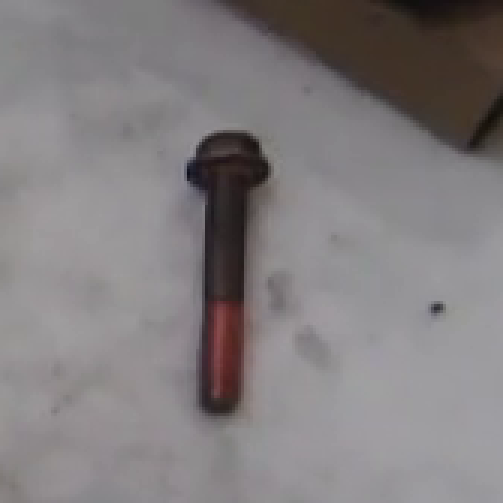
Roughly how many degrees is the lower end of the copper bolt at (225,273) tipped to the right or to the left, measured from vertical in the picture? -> 2° left
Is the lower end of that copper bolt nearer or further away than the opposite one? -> nearer
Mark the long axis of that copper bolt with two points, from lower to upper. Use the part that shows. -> (220,414) and (230,130)
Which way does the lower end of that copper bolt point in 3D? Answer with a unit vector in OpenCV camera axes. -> (-0.01, 0.91, -0.42)
